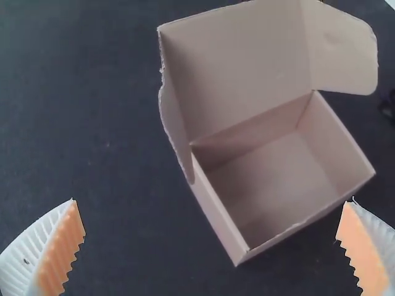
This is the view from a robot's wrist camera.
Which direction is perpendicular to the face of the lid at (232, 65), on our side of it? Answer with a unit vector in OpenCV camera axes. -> [0.40, 0.47, -0.79]
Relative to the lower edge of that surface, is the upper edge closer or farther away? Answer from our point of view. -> closer
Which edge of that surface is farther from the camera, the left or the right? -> the right edge
